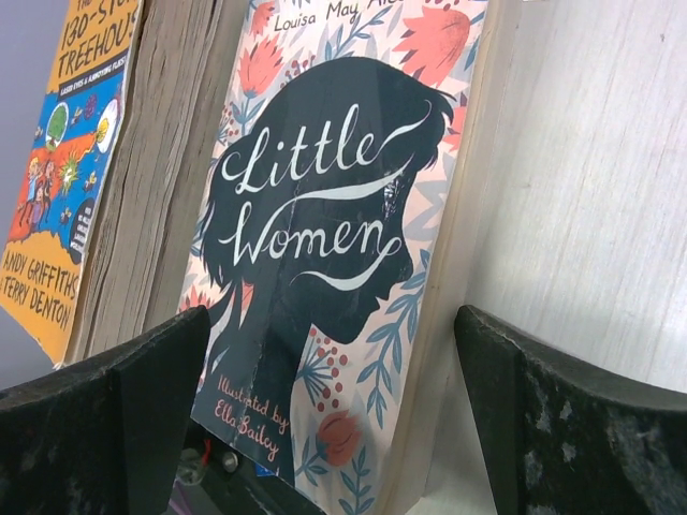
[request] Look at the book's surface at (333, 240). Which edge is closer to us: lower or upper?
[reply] Lower.
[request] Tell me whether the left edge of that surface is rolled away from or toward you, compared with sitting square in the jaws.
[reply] Away.
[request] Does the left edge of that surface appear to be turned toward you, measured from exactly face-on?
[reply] No.
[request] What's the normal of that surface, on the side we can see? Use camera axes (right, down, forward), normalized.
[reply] x=-0.60, y=-0.15, z=-0.79
